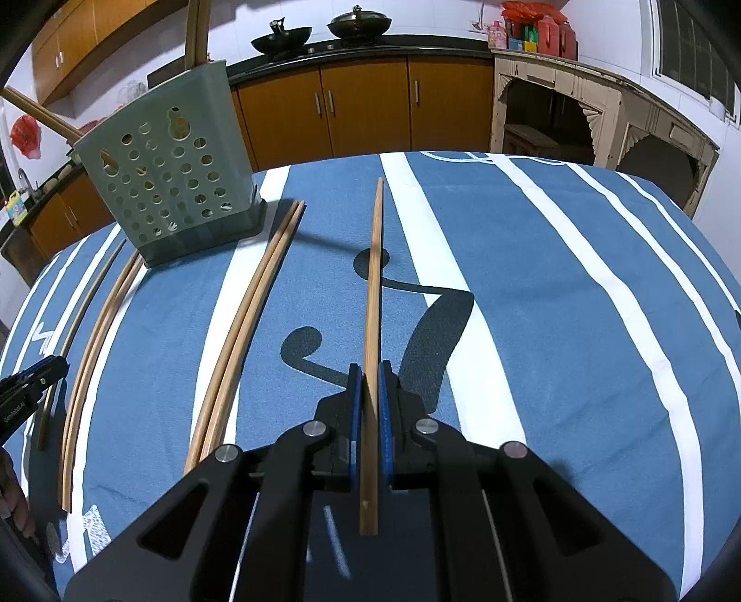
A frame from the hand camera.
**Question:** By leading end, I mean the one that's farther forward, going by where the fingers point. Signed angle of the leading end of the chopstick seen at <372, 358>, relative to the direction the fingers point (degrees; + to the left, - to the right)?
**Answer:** -2

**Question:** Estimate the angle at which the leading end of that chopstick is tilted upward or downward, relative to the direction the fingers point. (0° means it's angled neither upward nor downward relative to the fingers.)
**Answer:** upward by 34 degrees

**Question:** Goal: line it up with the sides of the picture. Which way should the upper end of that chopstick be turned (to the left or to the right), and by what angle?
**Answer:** turn it to the left by 2 degrees

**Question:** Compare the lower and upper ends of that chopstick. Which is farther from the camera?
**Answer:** the upper end

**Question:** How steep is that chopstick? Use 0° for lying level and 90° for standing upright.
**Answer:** 2 degrees

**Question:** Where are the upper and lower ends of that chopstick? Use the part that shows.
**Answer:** <377, 178> and <365, 535>

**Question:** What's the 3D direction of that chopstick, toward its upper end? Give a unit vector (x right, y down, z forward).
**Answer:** [0.03, -0.75, 0.66]

